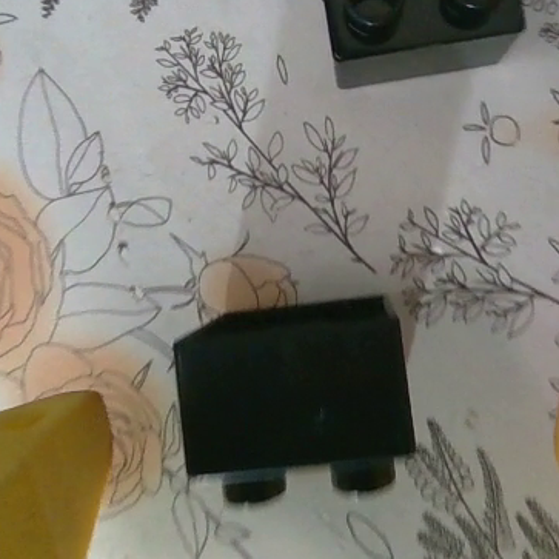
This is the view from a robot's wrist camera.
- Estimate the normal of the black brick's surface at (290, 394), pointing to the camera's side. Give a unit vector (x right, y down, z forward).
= x=-0.13, y=0.09, z=-0.99
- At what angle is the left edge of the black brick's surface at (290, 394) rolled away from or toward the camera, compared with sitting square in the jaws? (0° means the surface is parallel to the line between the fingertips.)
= Away from the camera by 3°.
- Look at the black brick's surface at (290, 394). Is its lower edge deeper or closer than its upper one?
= Deeper.
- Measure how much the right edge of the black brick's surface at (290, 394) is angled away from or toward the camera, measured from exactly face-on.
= Toward the camera by 6°.
